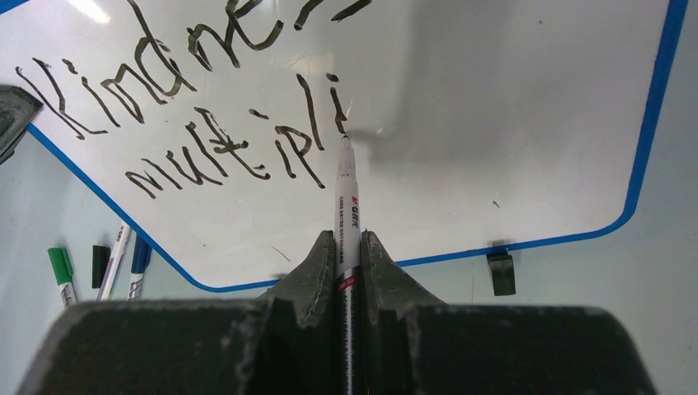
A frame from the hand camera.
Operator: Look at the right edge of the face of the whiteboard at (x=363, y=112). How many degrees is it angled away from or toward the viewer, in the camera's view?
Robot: 3 degrees toward the viewer
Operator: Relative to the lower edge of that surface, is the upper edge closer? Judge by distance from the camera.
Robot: yes
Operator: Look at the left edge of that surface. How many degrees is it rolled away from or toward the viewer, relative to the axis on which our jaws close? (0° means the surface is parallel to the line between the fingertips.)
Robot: 4 degrees away from the viewer
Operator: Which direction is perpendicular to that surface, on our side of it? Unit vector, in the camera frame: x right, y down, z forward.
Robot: [-0.09, 0.66, -0.75]
